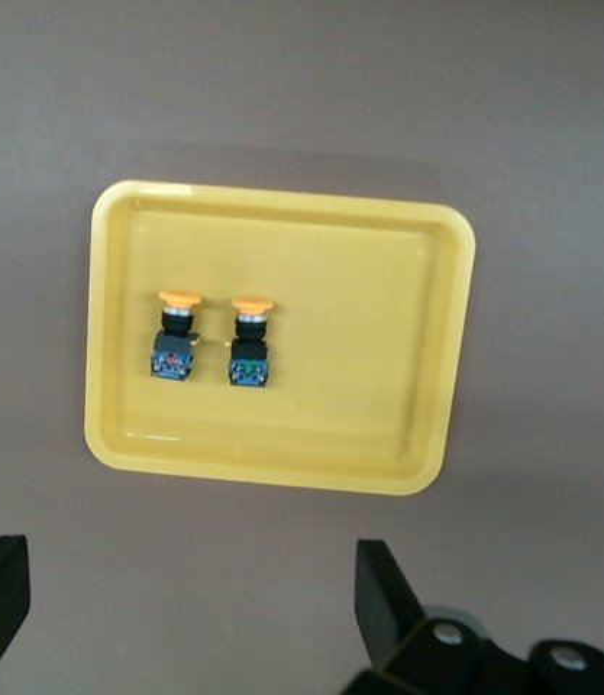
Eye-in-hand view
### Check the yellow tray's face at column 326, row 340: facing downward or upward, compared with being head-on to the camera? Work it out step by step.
Normal (right, down, forward): x=0.06, y=0.17, z=-0.98
Result: downward

